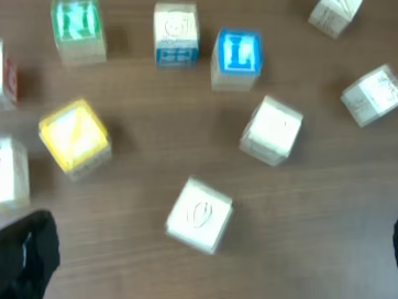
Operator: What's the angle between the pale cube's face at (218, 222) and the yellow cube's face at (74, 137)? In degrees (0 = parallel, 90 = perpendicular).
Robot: 6°
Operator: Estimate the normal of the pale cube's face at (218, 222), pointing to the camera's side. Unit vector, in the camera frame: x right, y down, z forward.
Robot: (0.05, -0.24, -0.97)
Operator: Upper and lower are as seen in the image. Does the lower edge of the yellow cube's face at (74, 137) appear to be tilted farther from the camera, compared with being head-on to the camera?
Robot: Nope
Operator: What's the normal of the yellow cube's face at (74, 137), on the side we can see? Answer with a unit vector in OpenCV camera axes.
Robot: (0.14, -0.19, -0.97)
